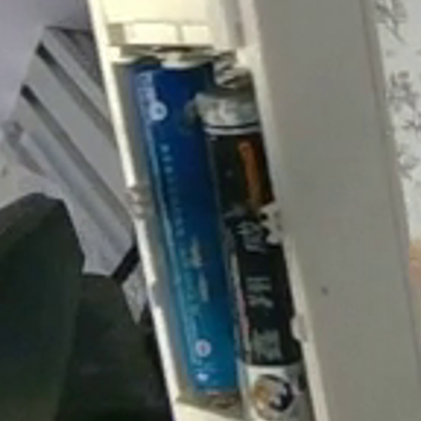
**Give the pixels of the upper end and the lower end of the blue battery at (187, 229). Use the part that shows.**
(156, 57) and (219, 406)

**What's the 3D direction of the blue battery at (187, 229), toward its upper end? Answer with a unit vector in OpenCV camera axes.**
[-0.17, -0.95, -0.27]

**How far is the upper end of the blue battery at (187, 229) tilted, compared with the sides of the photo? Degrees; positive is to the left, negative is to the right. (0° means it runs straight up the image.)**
10

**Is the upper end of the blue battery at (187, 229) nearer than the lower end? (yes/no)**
yes

